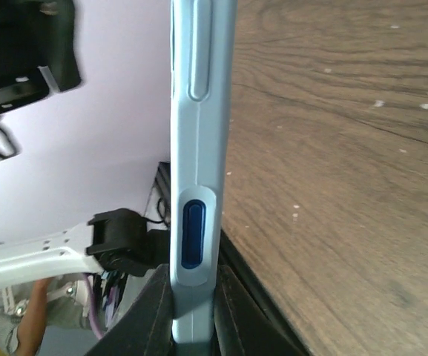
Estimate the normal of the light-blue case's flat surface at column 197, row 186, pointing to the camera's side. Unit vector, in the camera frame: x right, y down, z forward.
x=0.13, y=0.30, z=-0.94
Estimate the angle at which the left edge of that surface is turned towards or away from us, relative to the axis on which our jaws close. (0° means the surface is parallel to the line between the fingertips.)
4 degrees towards.
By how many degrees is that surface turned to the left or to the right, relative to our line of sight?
5 degrees right.
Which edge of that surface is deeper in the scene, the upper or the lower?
Lower.
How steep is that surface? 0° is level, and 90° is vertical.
75 degrees.
